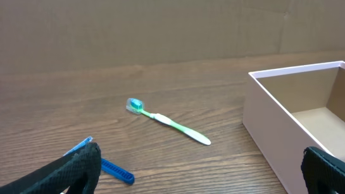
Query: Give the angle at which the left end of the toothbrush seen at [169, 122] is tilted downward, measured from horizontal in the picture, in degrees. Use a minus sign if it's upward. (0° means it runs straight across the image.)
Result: -25
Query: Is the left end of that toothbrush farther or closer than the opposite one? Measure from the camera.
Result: farther
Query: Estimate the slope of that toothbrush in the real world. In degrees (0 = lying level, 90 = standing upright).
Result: 1°
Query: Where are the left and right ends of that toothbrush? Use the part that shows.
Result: [125, 102] and [211, 141]
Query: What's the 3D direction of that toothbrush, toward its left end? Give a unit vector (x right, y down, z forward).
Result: (-0.78, -0.30, 0.56)
